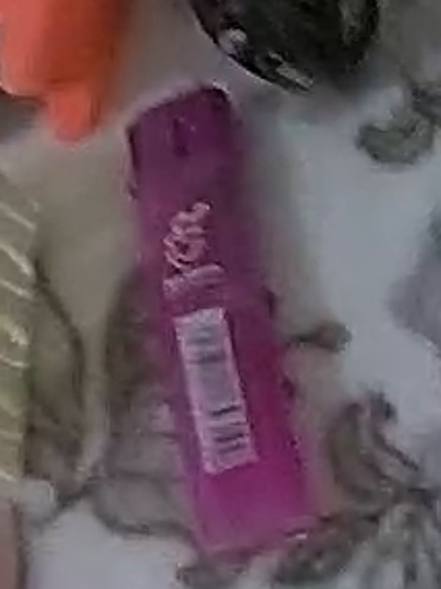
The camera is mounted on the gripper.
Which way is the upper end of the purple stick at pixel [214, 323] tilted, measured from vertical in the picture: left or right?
left

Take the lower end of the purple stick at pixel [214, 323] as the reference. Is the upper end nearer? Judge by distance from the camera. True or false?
false

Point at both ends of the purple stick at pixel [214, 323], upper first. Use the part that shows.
[175, 89] and [268, 554]

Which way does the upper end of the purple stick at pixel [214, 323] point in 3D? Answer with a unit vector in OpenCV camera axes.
x=-0.18, y=-0.88, z=0.43

